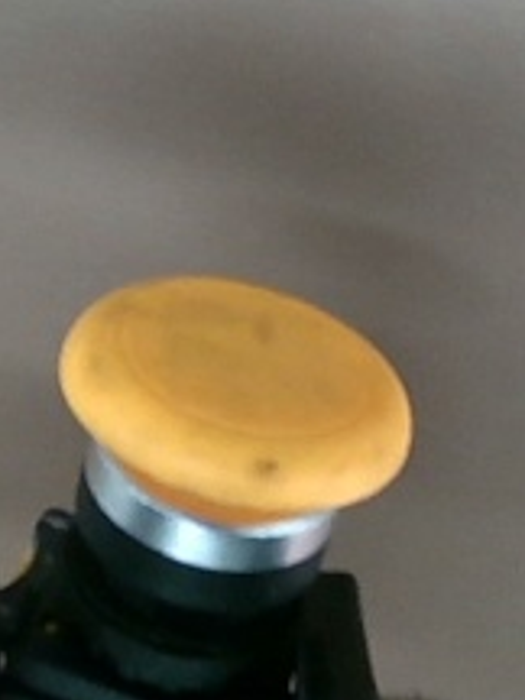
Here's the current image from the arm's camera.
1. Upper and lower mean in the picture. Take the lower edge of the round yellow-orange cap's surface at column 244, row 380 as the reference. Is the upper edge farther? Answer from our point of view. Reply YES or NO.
YES
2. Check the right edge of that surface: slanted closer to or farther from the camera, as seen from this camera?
farther
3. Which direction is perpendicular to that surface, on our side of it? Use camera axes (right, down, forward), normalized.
(0.22, -0.79, -0.58)
